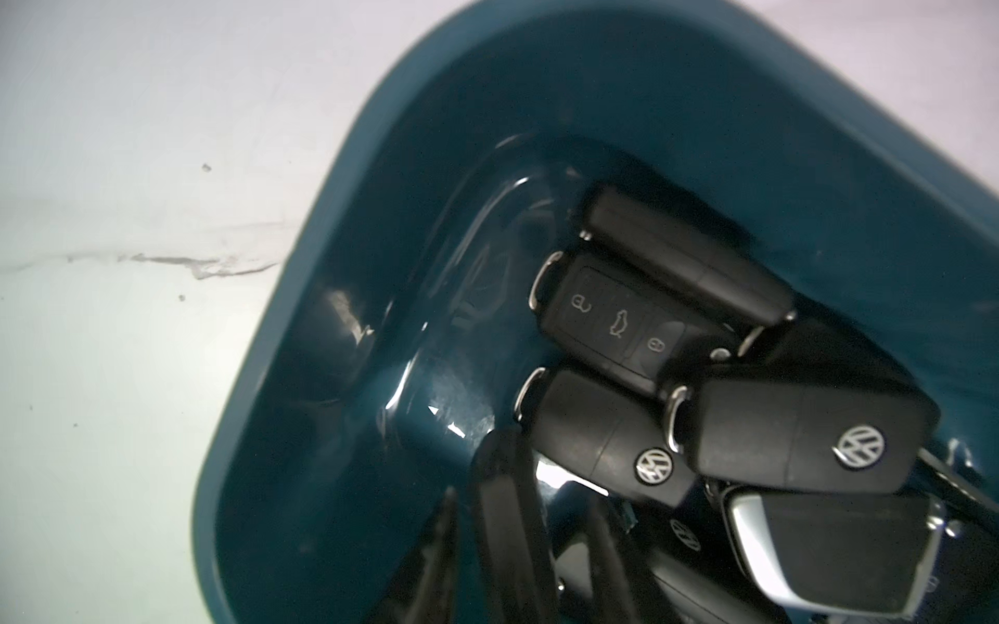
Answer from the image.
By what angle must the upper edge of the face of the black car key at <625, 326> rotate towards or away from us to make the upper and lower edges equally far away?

turn it 16° away from us

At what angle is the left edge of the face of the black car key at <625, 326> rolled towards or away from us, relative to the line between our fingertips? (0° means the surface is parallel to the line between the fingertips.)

4° away

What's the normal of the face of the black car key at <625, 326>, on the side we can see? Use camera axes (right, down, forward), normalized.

(-0.12, 0.23, -0.97)

